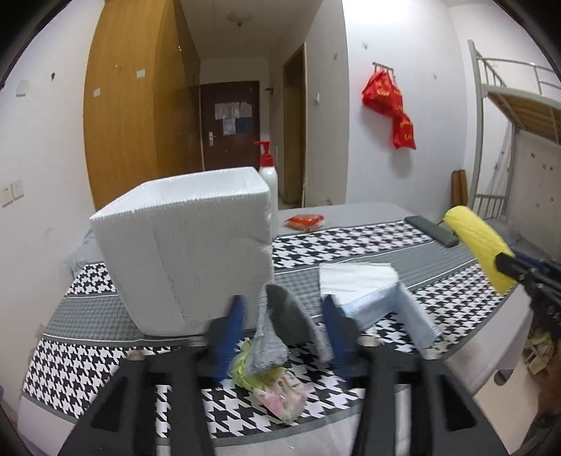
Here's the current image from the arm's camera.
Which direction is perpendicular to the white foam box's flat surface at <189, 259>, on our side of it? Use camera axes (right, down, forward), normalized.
x=0.23, y=0.39, z=-0.89
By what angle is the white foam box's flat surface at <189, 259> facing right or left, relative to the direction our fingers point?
Right by 13°
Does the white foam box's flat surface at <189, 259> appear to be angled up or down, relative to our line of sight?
Down
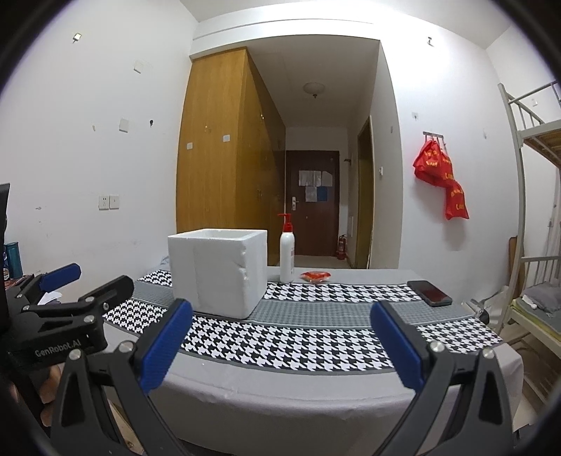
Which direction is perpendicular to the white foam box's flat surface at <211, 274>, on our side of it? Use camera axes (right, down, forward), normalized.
x=-0.17, y=0.10, z=-0.98
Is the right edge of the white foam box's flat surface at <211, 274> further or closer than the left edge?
Closer
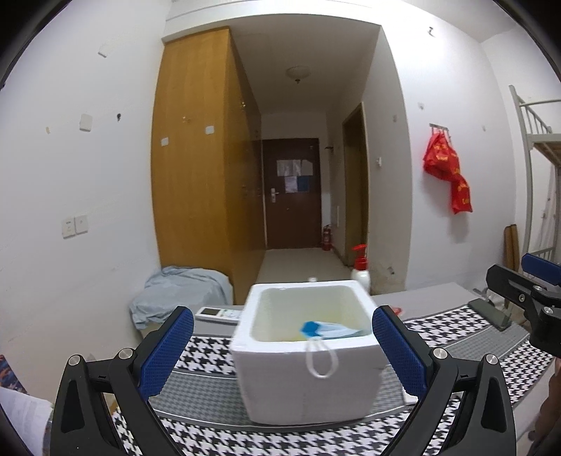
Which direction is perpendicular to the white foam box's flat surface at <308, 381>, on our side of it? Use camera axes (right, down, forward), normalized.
x=-0.03, y=0.16, z=-0.99
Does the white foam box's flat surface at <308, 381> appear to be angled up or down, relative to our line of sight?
Down
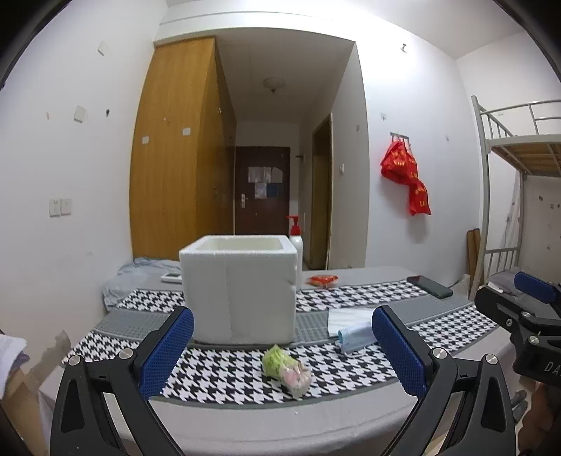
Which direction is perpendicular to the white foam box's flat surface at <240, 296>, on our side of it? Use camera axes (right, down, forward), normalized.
x=0.10, y=0.11, z=-0.99
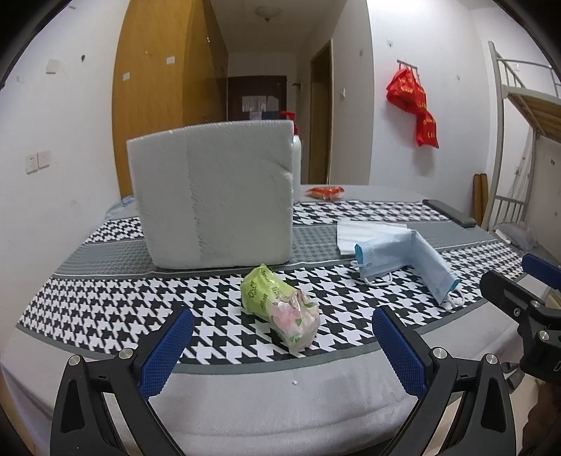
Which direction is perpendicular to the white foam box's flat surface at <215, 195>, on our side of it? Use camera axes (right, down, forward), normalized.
x=0.11, y=0.41, z=-0.90
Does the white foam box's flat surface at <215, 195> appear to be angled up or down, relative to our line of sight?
Down
